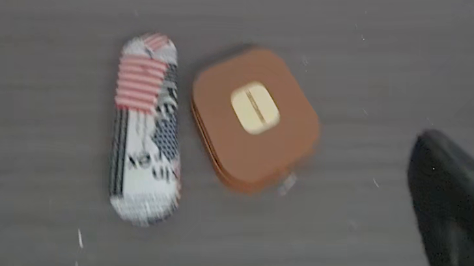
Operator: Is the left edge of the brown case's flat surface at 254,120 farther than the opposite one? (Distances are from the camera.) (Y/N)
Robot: N
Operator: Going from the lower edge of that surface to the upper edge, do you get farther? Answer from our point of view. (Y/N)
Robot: Y
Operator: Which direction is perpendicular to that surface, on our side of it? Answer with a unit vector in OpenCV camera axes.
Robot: [0.15, -0.41, -0.90]
